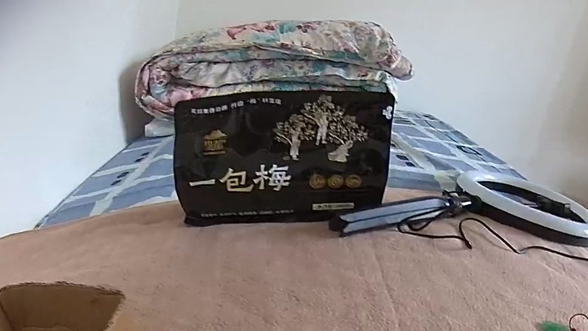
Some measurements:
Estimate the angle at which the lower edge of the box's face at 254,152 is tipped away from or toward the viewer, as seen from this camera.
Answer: 2° away from the viewer
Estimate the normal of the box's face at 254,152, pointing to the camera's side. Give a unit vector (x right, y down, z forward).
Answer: (-0.03, 0.08, -1.00)
